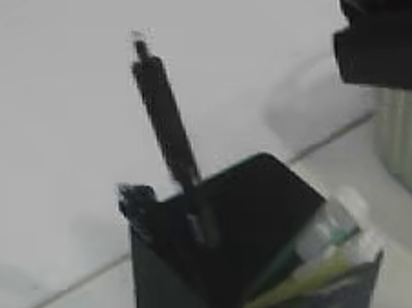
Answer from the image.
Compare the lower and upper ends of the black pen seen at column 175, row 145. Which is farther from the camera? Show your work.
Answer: Ends: upper column 135, row 35; lower column 212, row 248
Axis, lower to upper (right, down, forward): (-0.25, -0.77, -0.58)
Result: the lower end
